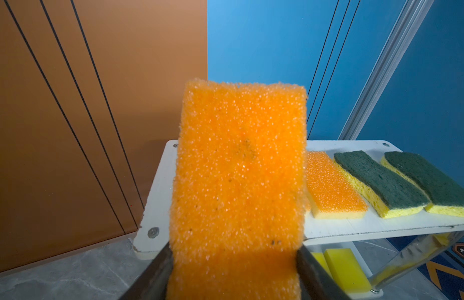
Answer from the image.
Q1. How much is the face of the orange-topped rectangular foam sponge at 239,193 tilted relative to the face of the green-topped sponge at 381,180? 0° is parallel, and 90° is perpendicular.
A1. 44°.

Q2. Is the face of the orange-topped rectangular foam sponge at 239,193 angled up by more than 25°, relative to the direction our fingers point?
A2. Yes.

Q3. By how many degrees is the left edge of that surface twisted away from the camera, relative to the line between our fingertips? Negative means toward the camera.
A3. 1

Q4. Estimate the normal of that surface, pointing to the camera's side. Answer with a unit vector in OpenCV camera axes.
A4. x=-0.01, y=-0.16, z=-0.99

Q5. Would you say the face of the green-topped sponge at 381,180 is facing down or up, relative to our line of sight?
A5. Up.

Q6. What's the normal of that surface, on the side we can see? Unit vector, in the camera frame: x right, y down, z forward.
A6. x=0.05, y=-0.80, z=-0.60

